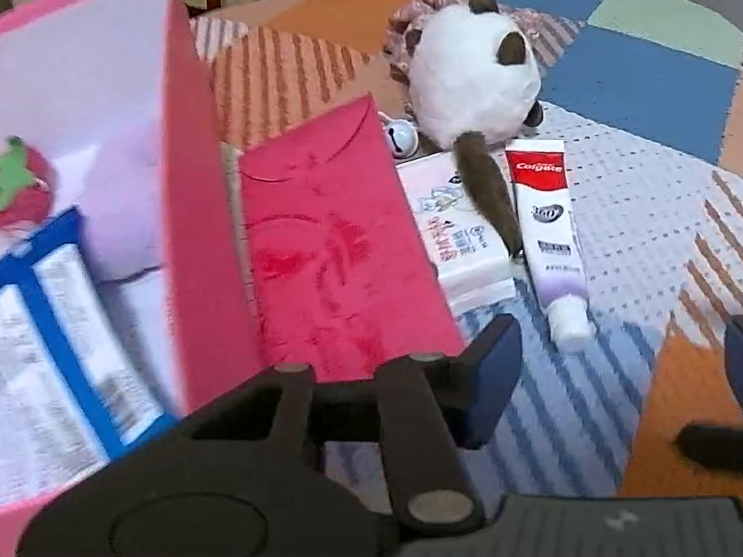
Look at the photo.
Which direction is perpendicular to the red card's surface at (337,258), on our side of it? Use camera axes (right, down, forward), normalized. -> x=-0.39, y=-0.49, z=-0.78
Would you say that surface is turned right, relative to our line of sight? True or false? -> False.
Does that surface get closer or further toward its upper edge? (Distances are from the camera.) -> Further.
